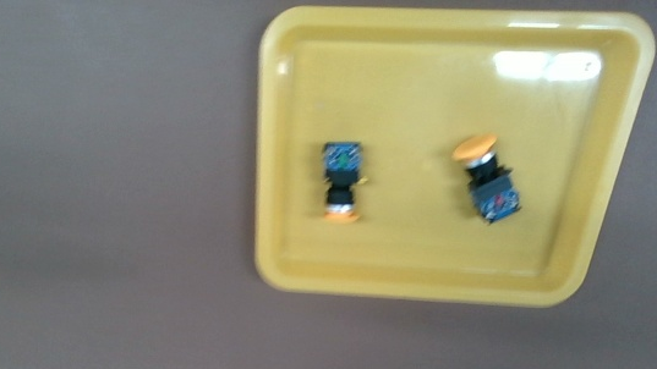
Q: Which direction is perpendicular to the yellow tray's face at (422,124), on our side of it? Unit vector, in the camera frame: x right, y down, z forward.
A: [0.03, 0.16, -0.99]
